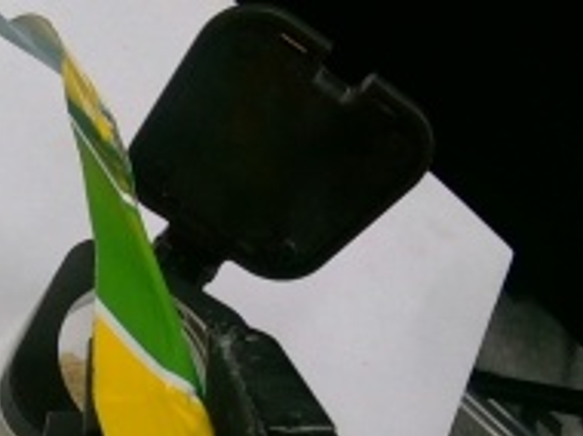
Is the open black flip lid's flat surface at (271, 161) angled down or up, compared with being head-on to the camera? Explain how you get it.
Normal (right, down, forward): x=-0.13, y=0.57, z=-0.81
Result: Down
